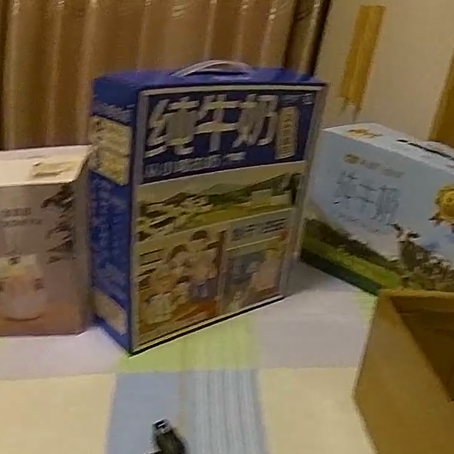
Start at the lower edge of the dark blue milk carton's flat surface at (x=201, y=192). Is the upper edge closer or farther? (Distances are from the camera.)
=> Closer.
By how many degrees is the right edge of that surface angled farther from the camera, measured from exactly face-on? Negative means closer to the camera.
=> 36
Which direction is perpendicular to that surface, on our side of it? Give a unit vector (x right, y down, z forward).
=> (0.60, 0.35, -0.72)
